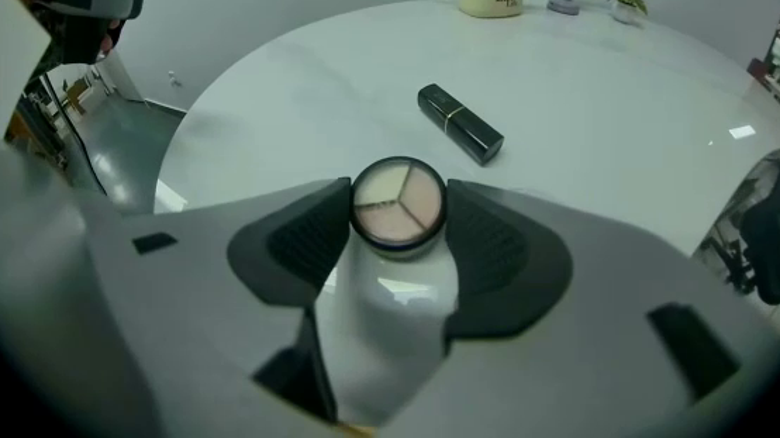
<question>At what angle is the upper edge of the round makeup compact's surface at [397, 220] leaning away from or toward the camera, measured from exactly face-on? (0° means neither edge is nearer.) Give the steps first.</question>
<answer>Normal (right, down, forward): (-0.08, 0.17, -0.98)
Result: 10 deg toward</answer>
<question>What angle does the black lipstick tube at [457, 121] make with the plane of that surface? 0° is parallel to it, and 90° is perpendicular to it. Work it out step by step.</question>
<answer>Ends: right [495, 153]; left [420, 90]
Axis, left to right (right, down, forward): (0.52, 0.80, -0.30)
Other normal: (-0.08, 0.17, -0.98)
Result: 23 deg</answer>
